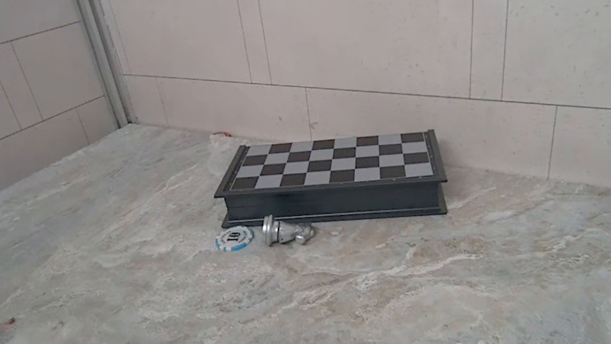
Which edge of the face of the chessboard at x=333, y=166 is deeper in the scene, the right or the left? left
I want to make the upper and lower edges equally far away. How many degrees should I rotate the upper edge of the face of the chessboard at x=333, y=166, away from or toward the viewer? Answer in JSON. {"turn": "toward", "degrees": 63}
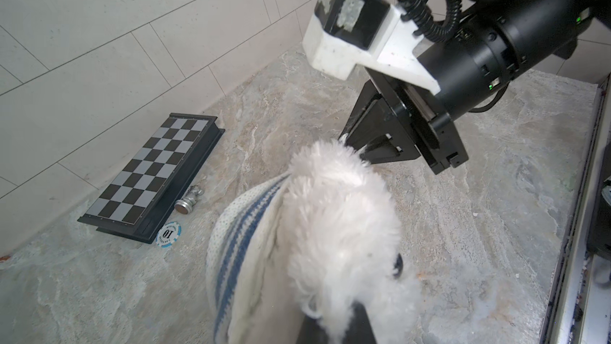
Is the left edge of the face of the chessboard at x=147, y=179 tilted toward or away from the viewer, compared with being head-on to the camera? away
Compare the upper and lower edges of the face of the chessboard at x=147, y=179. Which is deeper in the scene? upper
